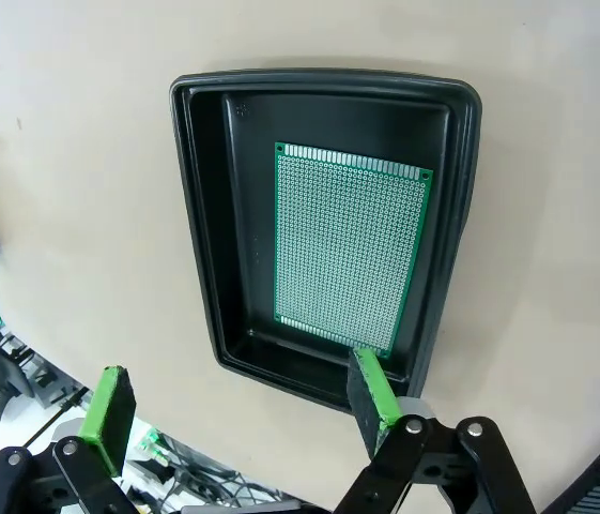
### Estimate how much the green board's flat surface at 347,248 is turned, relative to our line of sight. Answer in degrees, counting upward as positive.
-28

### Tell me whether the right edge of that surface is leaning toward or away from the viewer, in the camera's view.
toward the viewer

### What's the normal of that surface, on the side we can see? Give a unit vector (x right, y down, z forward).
(-0.41, 0.47, -0.78)

